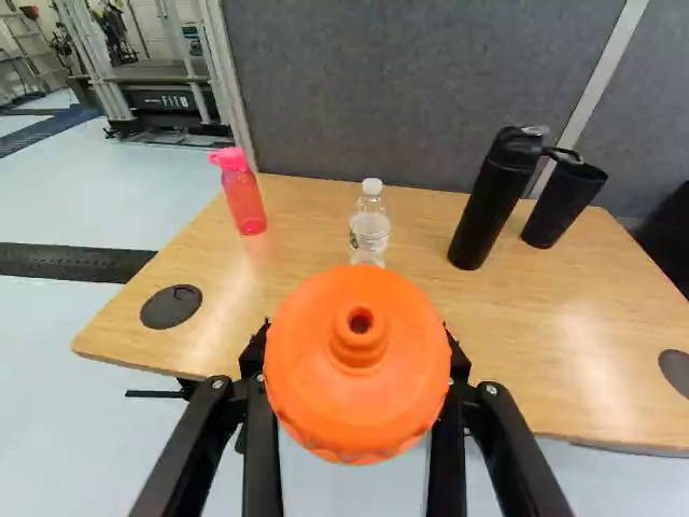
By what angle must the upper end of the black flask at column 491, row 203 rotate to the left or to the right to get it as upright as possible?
0 degrees
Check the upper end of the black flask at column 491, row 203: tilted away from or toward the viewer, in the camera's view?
toward
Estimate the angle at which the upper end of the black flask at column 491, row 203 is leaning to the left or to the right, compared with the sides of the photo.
25 degrees right
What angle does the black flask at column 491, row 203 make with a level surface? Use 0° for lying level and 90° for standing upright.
88 degrees
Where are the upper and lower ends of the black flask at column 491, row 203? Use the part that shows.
column 528, row 124 and column 460, row 268
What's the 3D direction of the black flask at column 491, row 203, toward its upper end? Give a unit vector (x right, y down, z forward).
x=0.03, y=-0.74, z=-0.67
